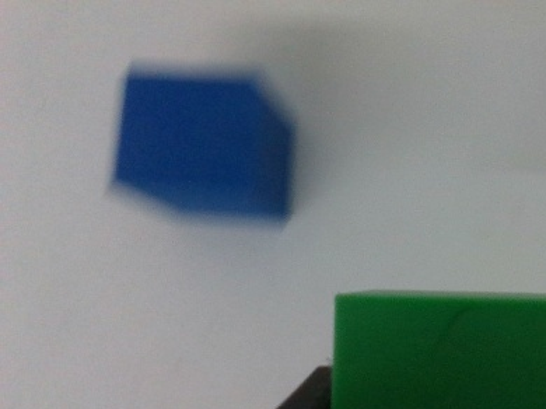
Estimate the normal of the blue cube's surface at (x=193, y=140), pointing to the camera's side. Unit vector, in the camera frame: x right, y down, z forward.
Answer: (-0.27, -0.20, -0.94)
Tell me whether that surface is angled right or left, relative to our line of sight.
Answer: left
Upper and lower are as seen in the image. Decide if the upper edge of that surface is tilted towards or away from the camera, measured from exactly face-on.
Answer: away
